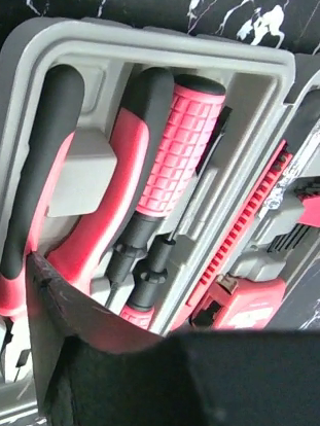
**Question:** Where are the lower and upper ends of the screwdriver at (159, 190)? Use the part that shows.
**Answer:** (109, 289) and (214, 81)

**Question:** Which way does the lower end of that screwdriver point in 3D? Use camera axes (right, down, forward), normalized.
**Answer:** (-0.39, 0.79, 0.47)

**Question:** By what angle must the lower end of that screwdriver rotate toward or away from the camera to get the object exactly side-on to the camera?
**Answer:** turn it 27 degrees toward the camera

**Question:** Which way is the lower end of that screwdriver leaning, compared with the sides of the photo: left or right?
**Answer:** left

